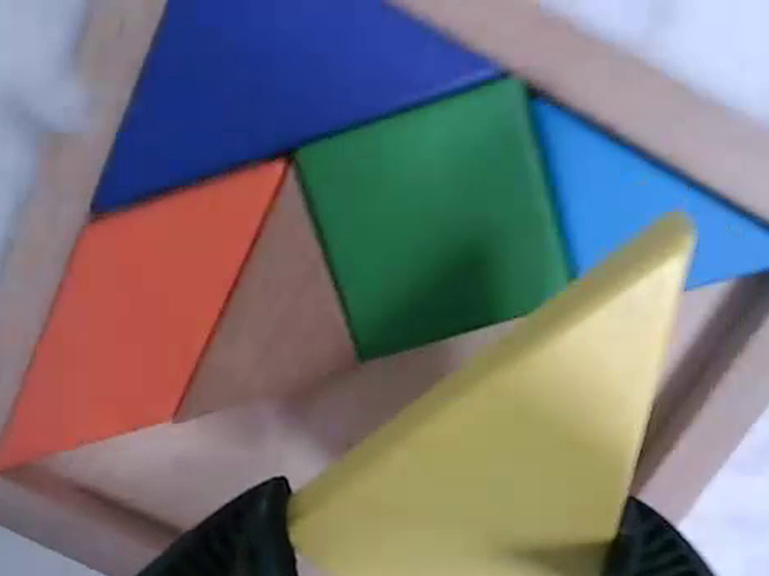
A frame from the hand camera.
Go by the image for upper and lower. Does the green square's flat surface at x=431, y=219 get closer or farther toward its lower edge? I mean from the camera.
Farther
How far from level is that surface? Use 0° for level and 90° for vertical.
2°
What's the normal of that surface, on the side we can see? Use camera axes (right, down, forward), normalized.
x=-0.03, y=0.24, z=-0.97
